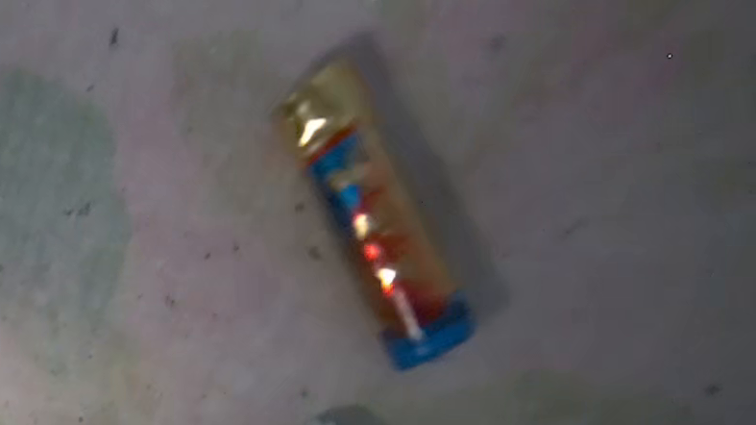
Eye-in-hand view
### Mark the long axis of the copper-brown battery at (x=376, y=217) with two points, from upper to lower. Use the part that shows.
(x=310, y=75) and (x=440, y=355)

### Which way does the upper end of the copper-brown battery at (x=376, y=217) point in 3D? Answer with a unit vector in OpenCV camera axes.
[-0.48, -0.87, 0.04]

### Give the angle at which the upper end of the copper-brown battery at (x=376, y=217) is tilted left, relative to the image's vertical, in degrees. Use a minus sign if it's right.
25

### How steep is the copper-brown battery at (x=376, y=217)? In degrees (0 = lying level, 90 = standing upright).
2 degrees

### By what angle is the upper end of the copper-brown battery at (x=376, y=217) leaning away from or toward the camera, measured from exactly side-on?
away by 2 degrees

